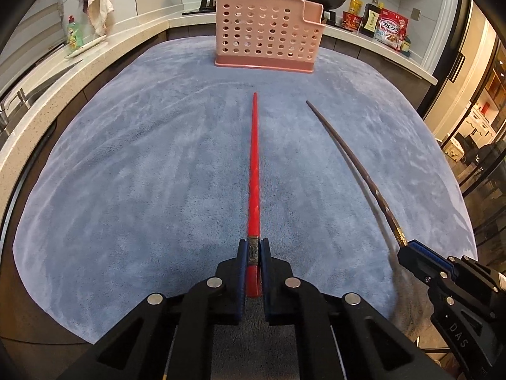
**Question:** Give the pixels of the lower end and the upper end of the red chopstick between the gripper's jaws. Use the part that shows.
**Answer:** column 253, row 297 and column 254, row 92

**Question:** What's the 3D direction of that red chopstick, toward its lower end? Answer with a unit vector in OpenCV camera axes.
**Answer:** x=-0.01, y=0.81, z=-0.58

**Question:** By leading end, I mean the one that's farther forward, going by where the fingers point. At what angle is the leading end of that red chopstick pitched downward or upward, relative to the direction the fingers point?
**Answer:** 40° up.

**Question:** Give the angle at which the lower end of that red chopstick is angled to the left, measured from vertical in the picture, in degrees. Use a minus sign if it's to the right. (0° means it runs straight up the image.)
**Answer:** 0

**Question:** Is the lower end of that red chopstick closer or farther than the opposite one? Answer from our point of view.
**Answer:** Closer.

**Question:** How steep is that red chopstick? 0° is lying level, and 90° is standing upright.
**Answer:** 4°.

